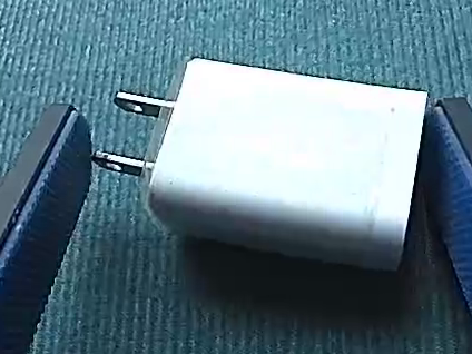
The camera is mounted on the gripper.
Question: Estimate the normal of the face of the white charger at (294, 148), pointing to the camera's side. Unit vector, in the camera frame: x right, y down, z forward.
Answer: [-0.15, -0.29, -0.94]

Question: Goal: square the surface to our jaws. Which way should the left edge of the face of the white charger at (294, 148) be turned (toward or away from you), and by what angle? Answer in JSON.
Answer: {"turn": "toward", "degrees": 7}

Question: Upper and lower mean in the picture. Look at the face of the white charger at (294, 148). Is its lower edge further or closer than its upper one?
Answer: Closer

